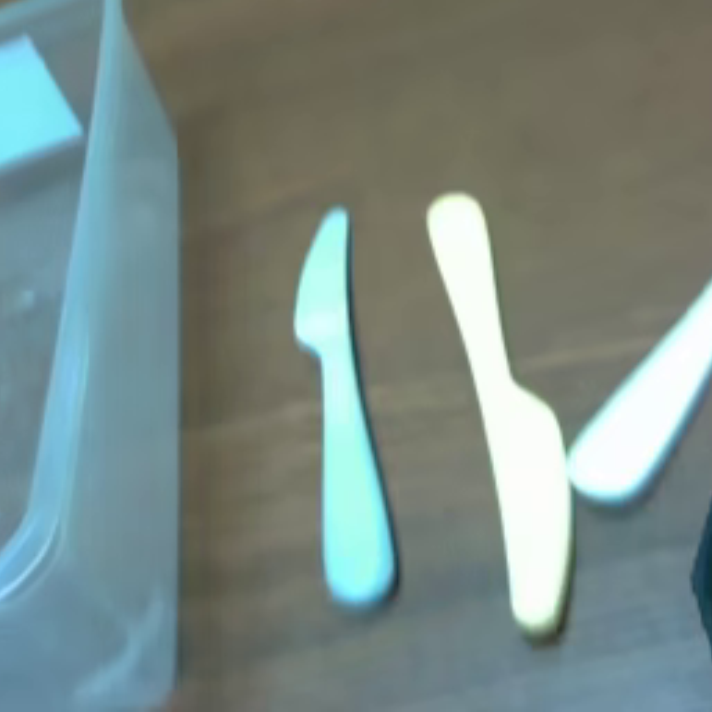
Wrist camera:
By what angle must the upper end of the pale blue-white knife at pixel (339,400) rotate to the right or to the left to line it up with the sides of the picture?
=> turn it 8 deg right
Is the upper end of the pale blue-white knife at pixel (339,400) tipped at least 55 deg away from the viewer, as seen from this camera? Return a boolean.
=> false
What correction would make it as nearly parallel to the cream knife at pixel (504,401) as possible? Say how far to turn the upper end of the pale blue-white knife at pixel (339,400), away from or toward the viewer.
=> 0 deg
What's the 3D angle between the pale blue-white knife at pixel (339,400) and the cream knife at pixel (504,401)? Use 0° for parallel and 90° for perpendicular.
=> 1 deg
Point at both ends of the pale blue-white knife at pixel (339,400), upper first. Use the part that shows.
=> (313,211) and (367,605)
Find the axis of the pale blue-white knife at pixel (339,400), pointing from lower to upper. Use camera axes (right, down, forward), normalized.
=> [-0.12, -0.75, 0.65]
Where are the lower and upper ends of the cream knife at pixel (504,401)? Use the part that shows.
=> (570,632) and (444,196)
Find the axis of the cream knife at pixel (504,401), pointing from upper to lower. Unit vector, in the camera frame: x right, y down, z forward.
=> [0.10, 0.75, -0.66]
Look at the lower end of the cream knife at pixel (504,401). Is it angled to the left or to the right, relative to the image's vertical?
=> right
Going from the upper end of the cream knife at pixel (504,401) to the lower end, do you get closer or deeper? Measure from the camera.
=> closer
